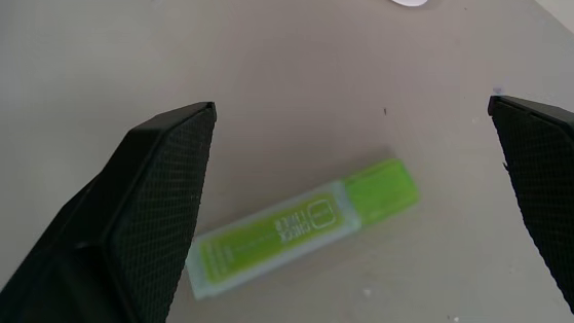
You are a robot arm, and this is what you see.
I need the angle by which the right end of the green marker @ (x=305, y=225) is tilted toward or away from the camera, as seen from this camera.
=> Away by 7 degrees.
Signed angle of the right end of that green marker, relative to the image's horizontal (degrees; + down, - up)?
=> -23
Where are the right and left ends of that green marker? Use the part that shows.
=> (x=411, y=178) and (x=188, y=275)
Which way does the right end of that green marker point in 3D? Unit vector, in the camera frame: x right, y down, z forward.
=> x=0.93, y=-0.34, z=0.13
